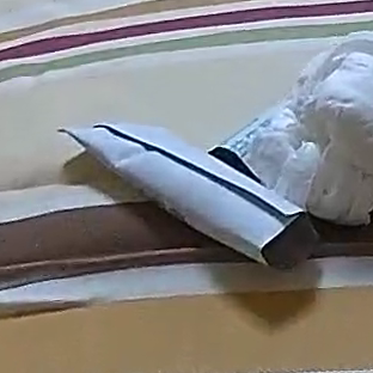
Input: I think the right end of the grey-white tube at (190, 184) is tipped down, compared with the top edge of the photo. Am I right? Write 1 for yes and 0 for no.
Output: 1
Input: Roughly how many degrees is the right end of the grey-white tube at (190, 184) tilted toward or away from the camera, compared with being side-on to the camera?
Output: toward the camera by 48°
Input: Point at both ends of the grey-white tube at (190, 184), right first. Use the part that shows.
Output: (309, 254) and (72, 115)
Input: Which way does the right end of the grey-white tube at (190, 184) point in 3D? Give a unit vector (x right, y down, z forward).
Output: [0.59, 0.35, -0.72]
